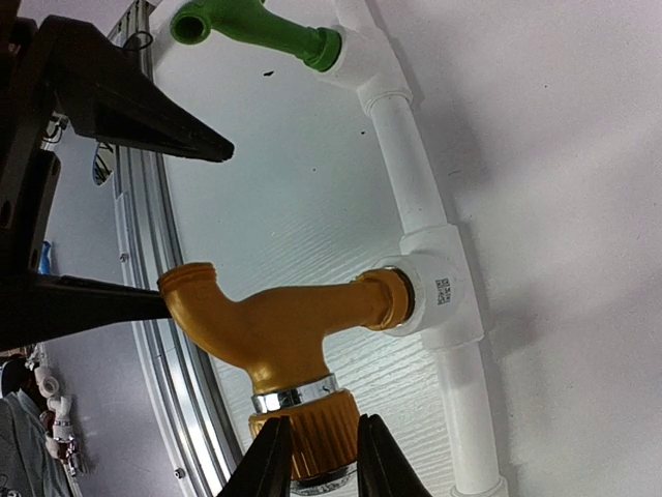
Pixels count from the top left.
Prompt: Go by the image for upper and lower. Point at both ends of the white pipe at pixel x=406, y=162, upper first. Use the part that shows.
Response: x=384, y=96 and x=425, y=228

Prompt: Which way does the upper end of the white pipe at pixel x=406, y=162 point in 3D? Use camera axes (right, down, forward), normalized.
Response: [-0.19, -0.95, 0.23]

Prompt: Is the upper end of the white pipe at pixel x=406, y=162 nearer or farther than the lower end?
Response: farther

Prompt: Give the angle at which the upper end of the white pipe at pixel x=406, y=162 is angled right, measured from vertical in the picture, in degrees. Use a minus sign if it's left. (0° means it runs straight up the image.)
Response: -17

